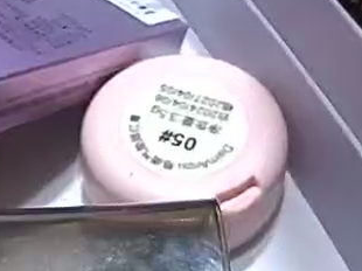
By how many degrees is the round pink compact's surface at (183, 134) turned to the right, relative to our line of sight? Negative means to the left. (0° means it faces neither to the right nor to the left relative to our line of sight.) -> 1
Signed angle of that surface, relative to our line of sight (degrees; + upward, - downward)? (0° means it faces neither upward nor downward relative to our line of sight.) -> 37
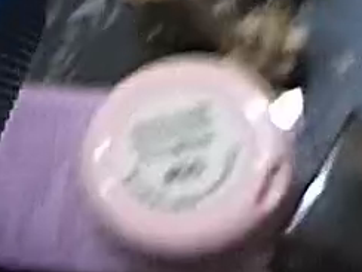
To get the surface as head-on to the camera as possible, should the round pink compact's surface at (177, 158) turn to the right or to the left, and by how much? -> Turn it 16 degrees right
